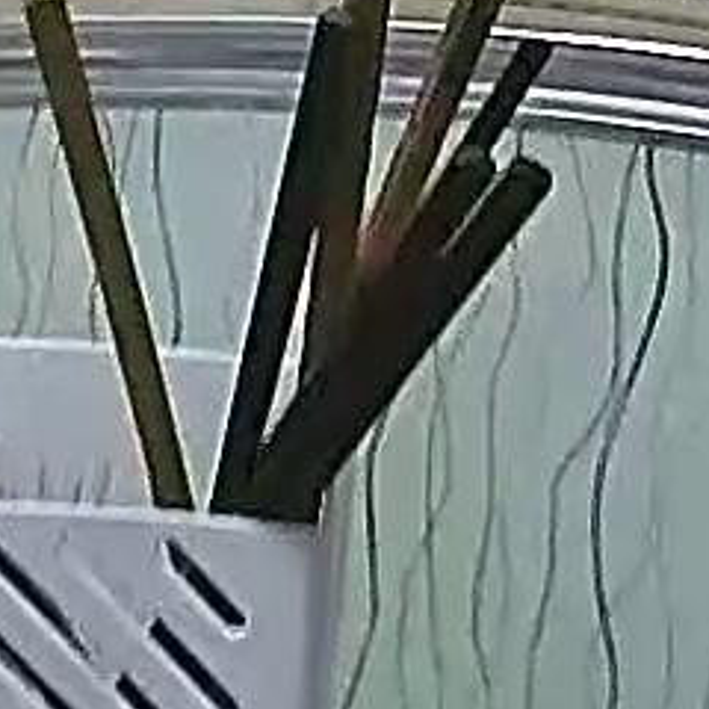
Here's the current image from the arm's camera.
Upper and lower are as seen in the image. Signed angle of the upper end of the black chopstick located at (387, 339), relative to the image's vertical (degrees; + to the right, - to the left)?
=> 36
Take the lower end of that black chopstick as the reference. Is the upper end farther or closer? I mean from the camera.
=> closer
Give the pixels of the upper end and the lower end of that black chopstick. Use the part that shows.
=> (525, 154) and (251, 528)
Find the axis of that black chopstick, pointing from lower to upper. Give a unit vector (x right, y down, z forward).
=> (0.46, -0.67, -0.58)
